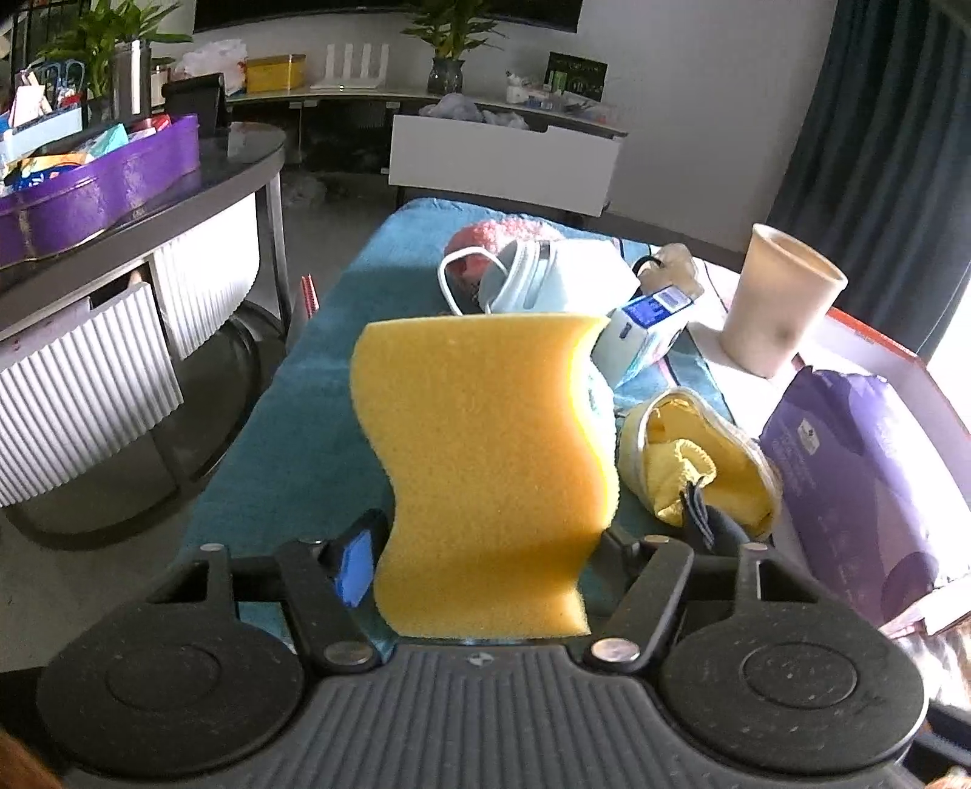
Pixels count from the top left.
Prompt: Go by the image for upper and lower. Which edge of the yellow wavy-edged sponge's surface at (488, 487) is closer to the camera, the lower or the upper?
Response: Upper.

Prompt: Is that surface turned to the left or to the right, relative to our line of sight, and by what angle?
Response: 2° left.

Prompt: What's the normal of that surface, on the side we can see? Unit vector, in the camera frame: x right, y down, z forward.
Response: (-0.04, 0.19, -0.98)

